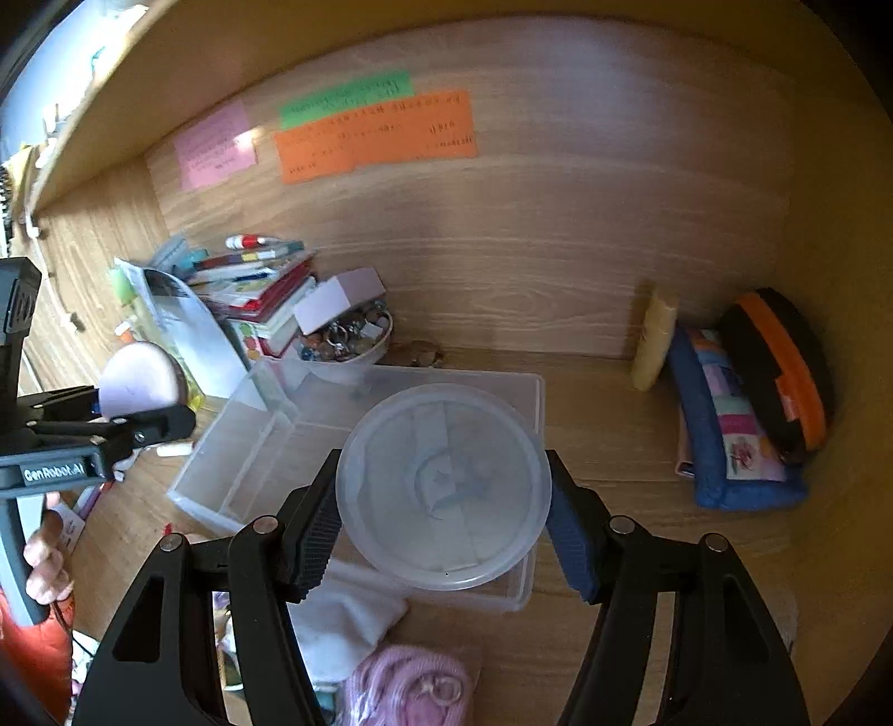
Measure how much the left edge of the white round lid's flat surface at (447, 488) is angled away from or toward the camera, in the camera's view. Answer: Away from the camera by 1°
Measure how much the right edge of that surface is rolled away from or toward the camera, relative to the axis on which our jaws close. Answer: Toward the camera by 2°
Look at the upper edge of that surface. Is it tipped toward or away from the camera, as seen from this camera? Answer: Away from the camera
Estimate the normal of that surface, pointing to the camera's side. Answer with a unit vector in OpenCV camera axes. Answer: [-0.02, -0.50, -0.87]
